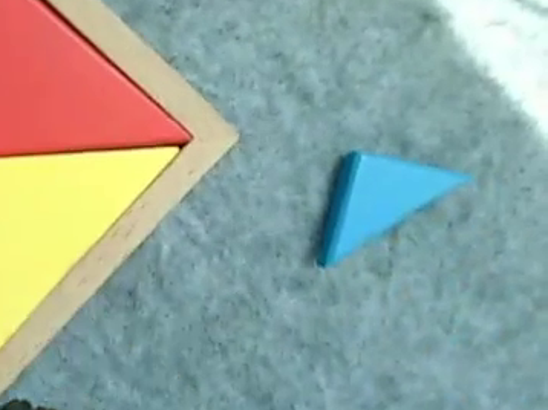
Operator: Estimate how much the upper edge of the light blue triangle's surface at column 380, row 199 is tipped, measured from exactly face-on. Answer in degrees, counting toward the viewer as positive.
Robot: 3
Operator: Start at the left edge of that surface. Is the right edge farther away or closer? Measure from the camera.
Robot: Farther away
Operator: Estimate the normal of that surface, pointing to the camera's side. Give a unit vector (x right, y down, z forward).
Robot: [0.34, 0.05, -0.94]
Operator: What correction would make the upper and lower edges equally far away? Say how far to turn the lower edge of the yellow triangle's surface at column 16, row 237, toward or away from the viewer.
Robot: Turn it 7 deg toward the viewer
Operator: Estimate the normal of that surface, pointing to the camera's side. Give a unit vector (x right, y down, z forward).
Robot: [0.34, 0.08, -0.94]
